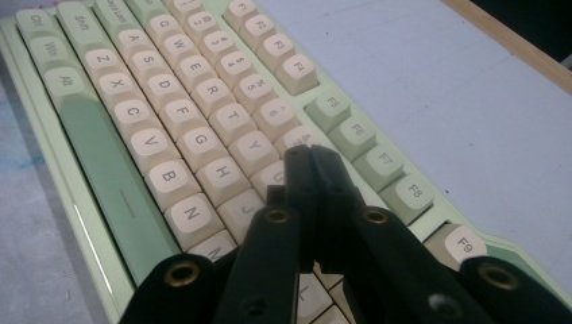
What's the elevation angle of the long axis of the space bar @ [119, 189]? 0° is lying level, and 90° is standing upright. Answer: 1 deg.
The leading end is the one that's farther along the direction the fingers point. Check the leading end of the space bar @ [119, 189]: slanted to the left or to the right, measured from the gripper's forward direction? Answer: Left.
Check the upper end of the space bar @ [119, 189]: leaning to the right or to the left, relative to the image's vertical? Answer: Left.
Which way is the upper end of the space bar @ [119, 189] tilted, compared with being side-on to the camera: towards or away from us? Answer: Away.
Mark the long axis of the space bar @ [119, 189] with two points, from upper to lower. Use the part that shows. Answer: [75, 101] and [159, 272]
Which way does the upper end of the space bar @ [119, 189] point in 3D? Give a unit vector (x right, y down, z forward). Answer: [-0.58, -0.74, 0.34]
